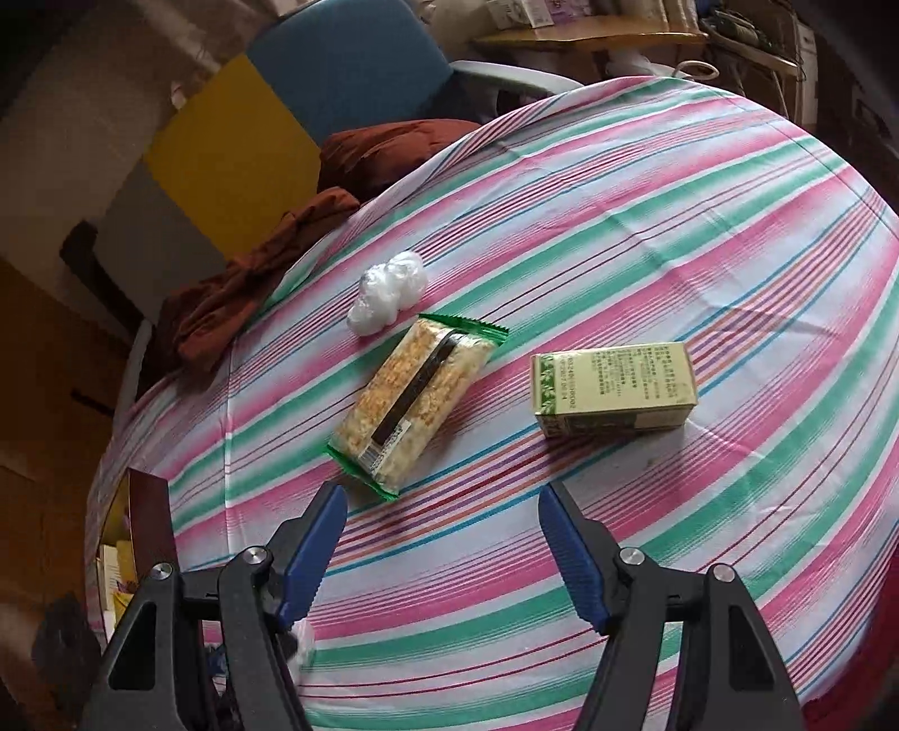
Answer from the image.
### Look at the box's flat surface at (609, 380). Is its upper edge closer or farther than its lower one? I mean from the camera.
farther

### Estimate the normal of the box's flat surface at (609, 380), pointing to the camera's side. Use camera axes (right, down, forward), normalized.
x=-0.39, y=-0.46, z=-0.80

